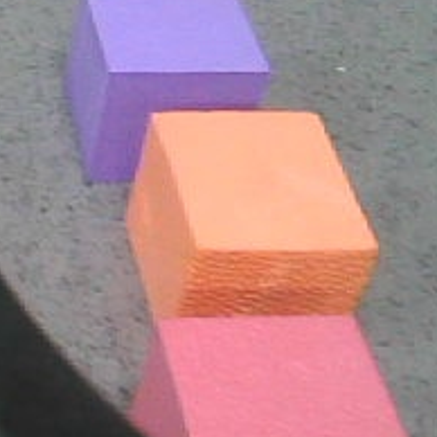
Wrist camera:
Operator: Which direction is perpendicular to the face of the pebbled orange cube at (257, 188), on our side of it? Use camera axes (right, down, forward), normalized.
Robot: x=0.20, y=-0.66, z=-0.72
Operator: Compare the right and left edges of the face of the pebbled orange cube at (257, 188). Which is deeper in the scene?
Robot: right
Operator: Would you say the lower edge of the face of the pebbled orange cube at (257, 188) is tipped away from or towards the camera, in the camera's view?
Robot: towards
